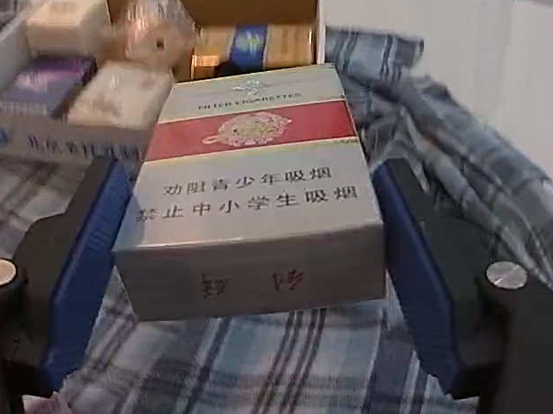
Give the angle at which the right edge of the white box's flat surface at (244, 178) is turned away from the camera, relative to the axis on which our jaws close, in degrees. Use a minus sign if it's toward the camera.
-9
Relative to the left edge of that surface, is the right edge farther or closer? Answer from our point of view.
Closer.
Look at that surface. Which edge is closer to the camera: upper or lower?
Lower.
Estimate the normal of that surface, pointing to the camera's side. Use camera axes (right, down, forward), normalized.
[-0.12, -0.77, -0.62]
